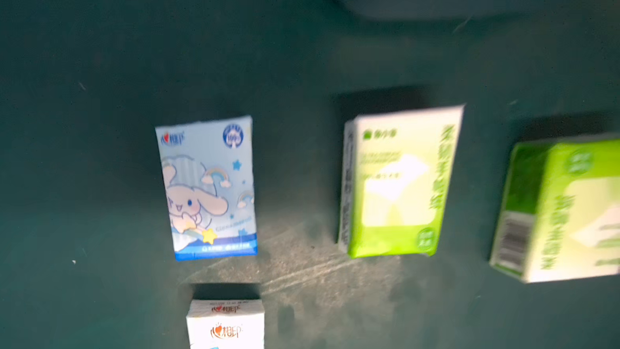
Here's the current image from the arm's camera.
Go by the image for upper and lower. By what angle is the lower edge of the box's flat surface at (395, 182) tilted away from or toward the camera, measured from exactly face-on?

away by 7 degrees

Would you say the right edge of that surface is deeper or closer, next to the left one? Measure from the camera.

deeper

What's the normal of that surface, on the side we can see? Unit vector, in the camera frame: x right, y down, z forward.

[0.19, 0.07, -0.98]

